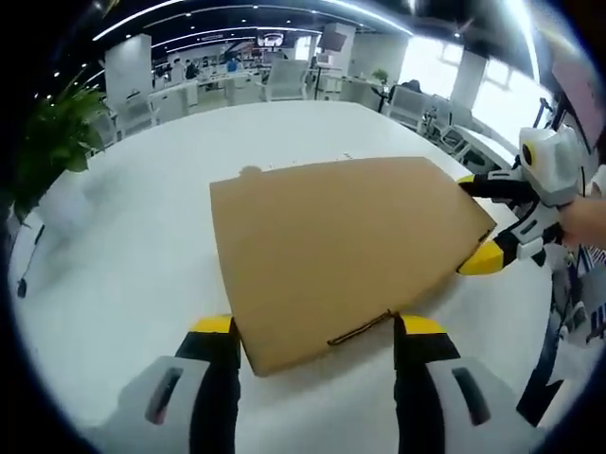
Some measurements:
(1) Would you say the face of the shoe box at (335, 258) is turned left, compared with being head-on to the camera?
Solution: No
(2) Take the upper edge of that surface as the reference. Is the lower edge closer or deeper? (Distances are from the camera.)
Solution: Closer
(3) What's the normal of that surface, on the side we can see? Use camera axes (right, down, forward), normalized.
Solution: (0.09, -0.64, -0.77)
